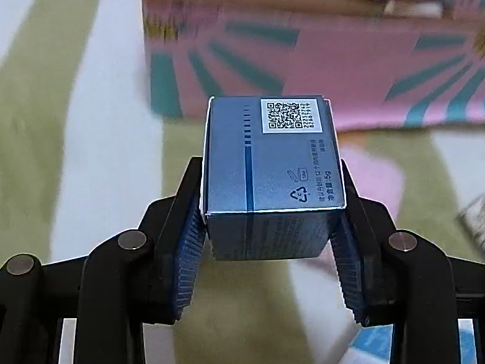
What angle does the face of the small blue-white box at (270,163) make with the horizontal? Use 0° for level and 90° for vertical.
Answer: 13 degrees
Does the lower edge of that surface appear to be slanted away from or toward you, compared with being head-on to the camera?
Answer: Toward
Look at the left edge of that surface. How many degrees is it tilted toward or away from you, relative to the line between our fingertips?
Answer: Away by 1 degree
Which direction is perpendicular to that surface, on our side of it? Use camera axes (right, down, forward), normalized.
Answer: [-0.07, -0.42, -0.90]
